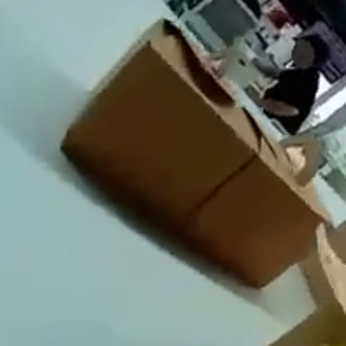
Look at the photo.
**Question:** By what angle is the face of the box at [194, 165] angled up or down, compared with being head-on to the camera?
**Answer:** 30° down

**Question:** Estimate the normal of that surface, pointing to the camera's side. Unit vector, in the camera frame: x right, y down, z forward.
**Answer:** (0.00, 0.51, -0.86)

